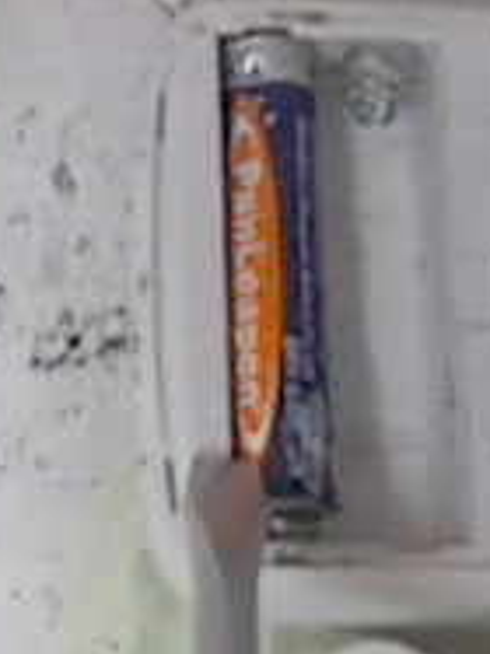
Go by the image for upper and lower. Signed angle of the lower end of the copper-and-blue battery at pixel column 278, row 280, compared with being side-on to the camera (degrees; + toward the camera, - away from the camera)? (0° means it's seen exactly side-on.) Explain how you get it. Ends: lower column 294, row 533; upper column 263, row 28
Axis, upper to lower (right, down, forward): x=0.06, y=0.95, z=-0.30
Result: 19
